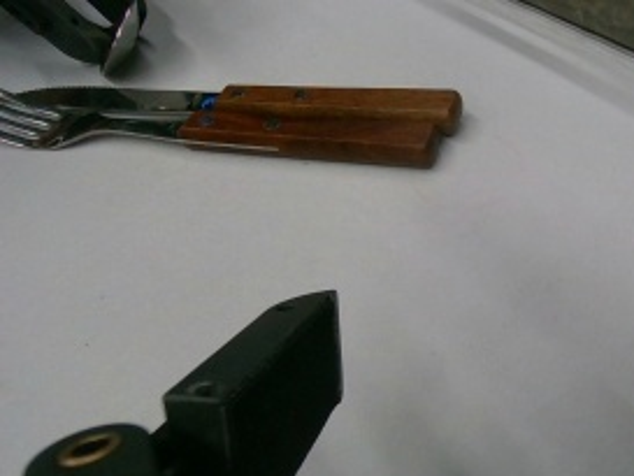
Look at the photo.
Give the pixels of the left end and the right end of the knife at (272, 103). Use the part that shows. (19, 100) and (461, 104)
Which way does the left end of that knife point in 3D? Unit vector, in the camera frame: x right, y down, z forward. x=-0.86, y=-0.05, z=0.51
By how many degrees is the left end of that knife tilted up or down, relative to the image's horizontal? Up by 1°
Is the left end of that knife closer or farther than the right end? Farther
